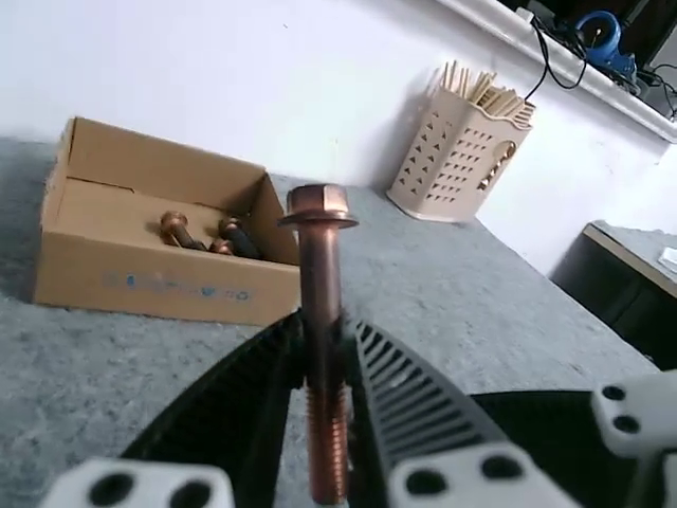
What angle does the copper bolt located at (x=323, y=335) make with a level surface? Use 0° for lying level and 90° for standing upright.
51 deg

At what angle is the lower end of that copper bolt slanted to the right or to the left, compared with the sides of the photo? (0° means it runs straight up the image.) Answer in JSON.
{"direction": "right", "degrees": 3}

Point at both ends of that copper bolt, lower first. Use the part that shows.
(x=332, y=506) and (x=315, y=184)

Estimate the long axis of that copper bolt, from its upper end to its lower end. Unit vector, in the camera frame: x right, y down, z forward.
[0.05, 1.00, 0.00]

